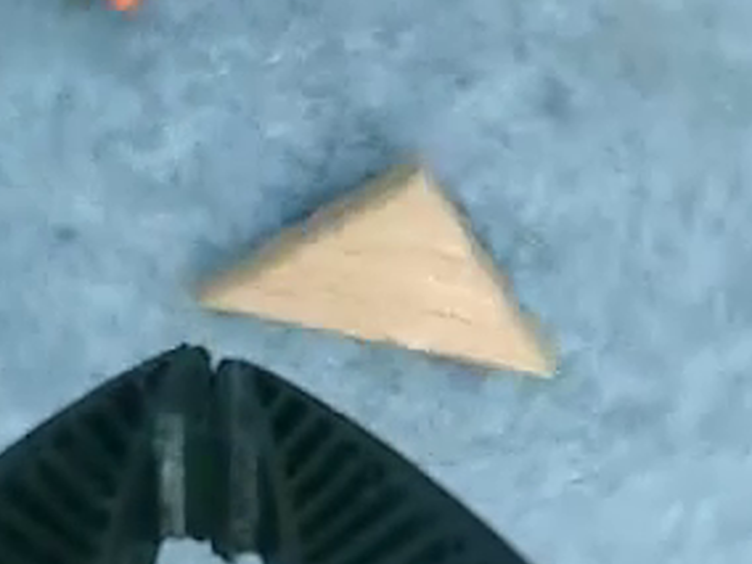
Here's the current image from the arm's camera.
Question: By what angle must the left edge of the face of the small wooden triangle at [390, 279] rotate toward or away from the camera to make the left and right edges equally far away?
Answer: turn it away from the camera by 7 deg

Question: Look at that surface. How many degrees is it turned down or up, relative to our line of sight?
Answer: down by 29 deg

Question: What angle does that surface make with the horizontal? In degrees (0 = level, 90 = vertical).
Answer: 5 deg

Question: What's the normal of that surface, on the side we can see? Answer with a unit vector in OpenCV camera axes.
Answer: x=0.10, y=0.48, z=-0.87

